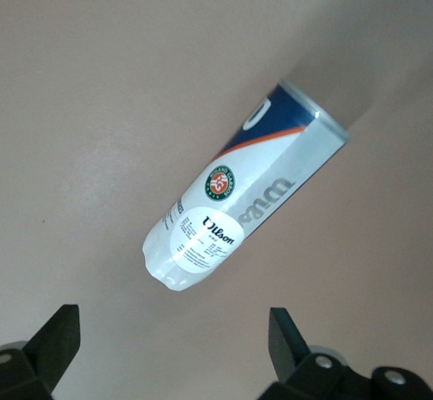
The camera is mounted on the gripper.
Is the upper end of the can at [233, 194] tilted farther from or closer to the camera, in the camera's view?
Closer to the camera
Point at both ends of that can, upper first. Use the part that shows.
[315, 103] and [156, 279]
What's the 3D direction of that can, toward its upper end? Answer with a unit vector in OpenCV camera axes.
[0.62, -0.71, -0.34]
